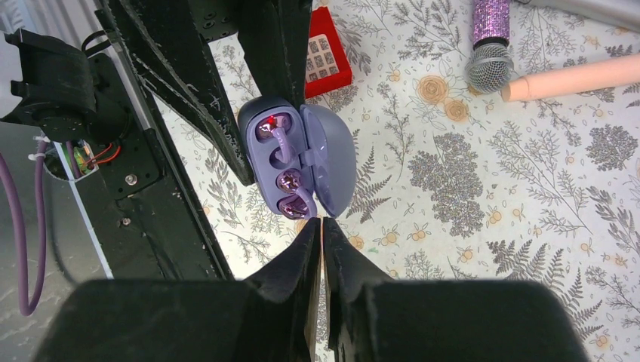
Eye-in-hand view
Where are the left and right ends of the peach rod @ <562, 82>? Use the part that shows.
<501, 93> and <639, 67>

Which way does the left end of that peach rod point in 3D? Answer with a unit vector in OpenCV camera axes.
(-0.98, 0.17, 0.08)

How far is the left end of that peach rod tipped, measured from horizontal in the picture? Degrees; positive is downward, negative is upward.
10

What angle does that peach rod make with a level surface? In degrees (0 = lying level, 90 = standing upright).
3°

